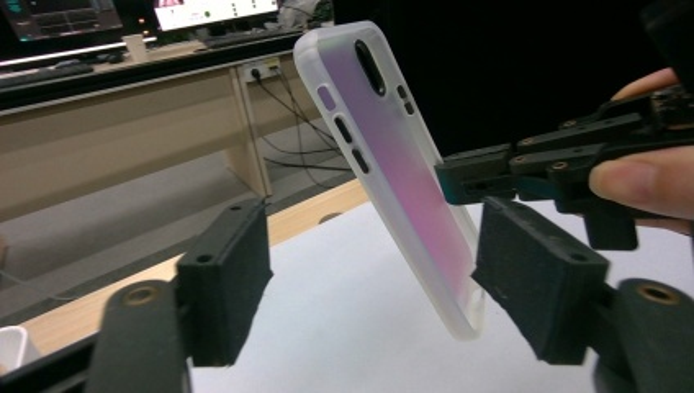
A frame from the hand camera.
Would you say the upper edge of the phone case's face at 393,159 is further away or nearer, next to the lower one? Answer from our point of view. further away
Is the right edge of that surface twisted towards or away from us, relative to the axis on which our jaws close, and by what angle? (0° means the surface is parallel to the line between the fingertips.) away by 53°
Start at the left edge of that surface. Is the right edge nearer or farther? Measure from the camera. farther
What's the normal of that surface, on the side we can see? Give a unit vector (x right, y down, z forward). (0.80, -0.35, -0.48)
